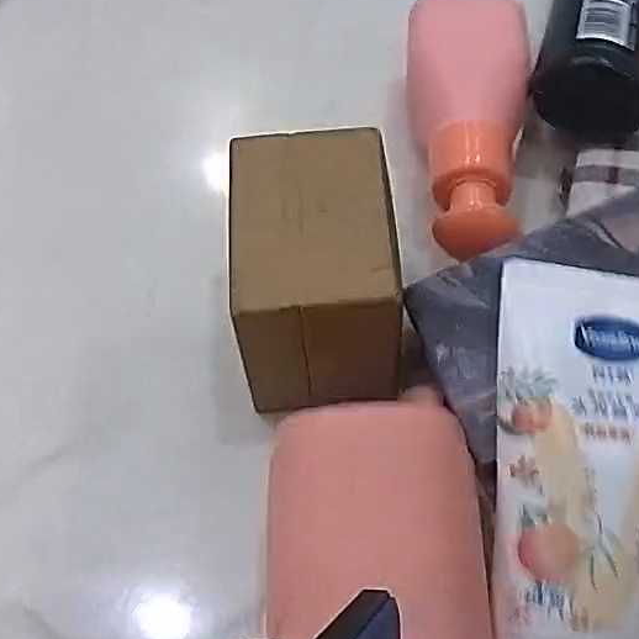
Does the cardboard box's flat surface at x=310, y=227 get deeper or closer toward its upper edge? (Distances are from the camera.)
deeper
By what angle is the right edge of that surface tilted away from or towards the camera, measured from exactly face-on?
4 deg towards the camera
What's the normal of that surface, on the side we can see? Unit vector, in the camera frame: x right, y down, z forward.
(-0.05, -0.51, -0.86)
